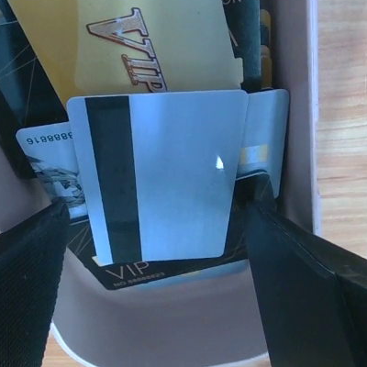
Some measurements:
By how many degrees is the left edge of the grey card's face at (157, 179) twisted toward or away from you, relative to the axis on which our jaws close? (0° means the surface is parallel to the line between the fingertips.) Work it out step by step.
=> Normal (right, down, forward): [0.11, 0.70, -0.70]
Line between the fingertips: [1.00, 0.02, 0.06]
Result: Toward me by 5°.
